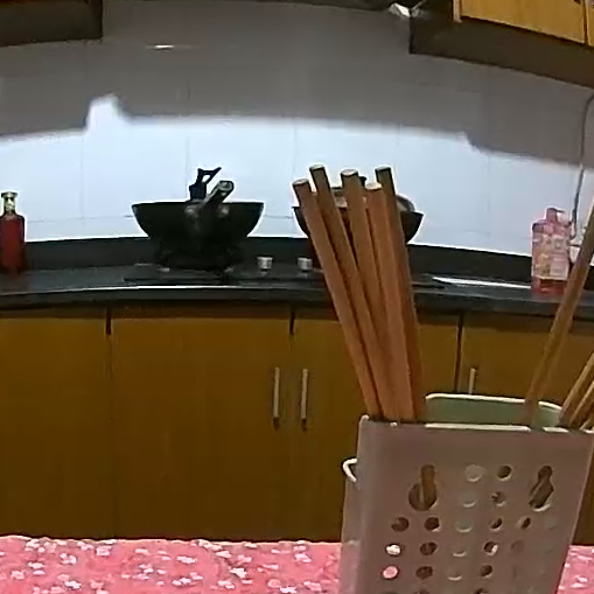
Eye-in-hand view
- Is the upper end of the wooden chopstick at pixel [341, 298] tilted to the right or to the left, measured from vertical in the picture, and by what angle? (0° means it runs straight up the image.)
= 18 degrees to the left
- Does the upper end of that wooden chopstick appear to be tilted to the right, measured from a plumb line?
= no
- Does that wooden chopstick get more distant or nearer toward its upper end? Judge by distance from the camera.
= nearer
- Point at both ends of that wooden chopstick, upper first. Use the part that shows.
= [301, 179] and [377, 418]
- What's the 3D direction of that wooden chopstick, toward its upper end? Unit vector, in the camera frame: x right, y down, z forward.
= (-0.30, -0.88, -0.37)
